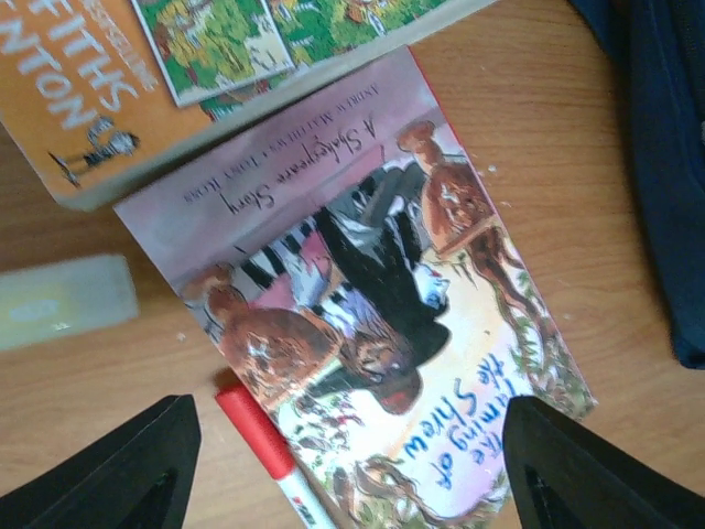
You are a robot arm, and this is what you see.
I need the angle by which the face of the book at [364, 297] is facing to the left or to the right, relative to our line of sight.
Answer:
27 deg right
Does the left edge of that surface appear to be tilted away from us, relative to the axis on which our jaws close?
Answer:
No
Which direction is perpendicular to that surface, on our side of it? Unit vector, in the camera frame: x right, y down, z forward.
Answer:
[0.42, 0.02, -0.91]
